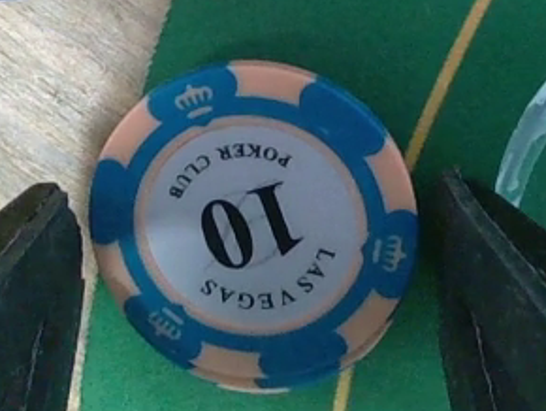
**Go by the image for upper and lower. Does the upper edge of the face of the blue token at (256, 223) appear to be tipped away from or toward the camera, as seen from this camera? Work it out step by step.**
Normal (right, down, forward): [-0.09, 0.40, -0.91]
Result: toward the camera

